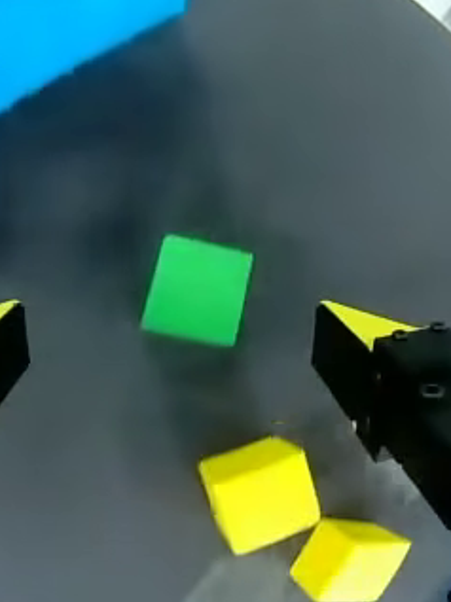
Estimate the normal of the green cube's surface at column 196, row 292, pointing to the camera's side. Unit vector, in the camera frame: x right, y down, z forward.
x=0.17, y=-0.10, z=-0.98

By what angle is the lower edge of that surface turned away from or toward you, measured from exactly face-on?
7° toward

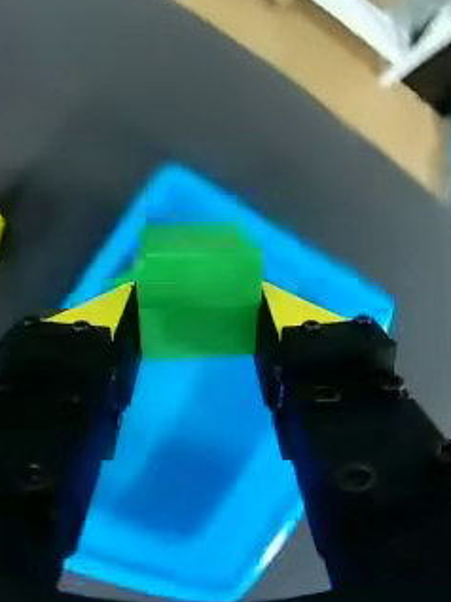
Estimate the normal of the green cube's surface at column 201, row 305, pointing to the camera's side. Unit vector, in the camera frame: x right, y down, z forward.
x=0.06, y=0.53, z=-0.85

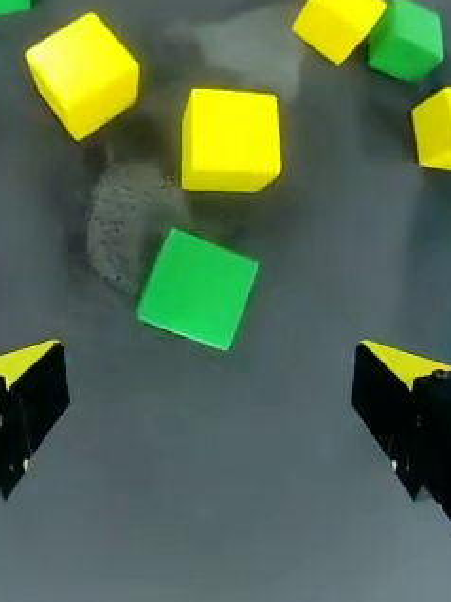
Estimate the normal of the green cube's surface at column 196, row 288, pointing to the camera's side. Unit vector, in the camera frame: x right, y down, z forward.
x=0.20, y=0.00, z=-0.98

